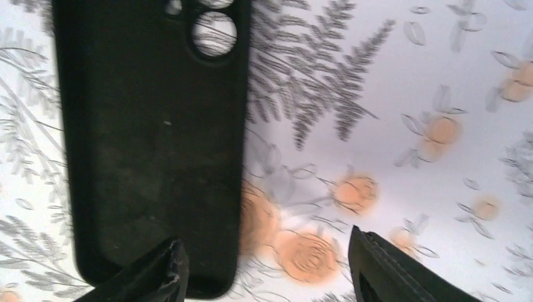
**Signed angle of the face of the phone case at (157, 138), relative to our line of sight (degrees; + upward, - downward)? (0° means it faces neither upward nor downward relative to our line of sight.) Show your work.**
Normal (right, down, forward): (-0.07, 0.22, -0.97)
Result: -12

